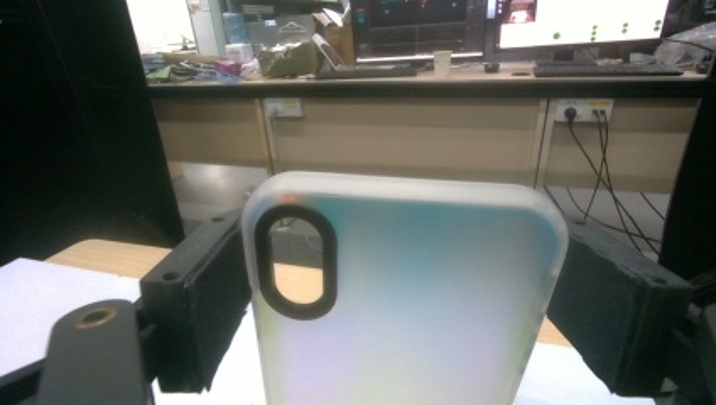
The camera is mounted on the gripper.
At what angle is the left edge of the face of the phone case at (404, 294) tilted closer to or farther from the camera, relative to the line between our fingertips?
farther from the camera by 4 deg
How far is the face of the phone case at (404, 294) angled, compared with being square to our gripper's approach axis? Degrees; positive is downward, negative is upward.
8
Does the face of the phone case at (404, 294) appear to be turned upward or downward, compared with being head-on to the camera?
downward
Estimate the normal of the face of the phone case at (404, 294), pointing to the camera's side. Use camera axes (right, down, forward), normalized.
(-0.07, 0.44, -0.89)
